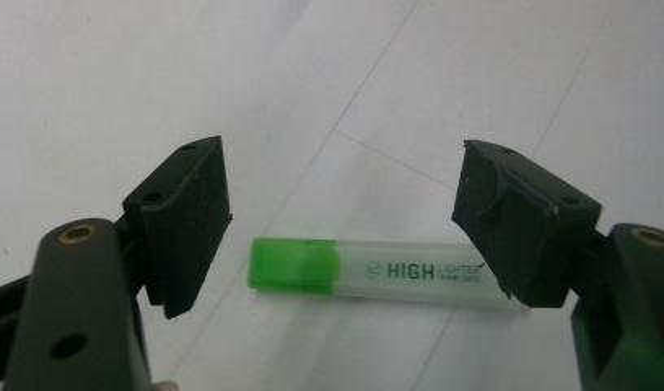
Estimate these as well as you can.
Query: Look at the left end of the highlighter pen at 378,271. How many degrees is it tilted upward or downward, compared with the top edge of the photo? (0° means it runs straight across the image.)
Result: Up by 4 deg.
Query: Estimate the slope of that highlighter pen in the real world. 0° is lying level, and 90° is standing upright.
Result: 1 deg.
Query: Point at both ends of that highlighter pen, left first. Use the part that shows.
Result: 250,262 and 524,281
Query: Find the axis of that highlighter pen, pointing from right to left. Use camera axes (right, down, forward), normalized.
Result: [-0.98, -0.03, 0.18]
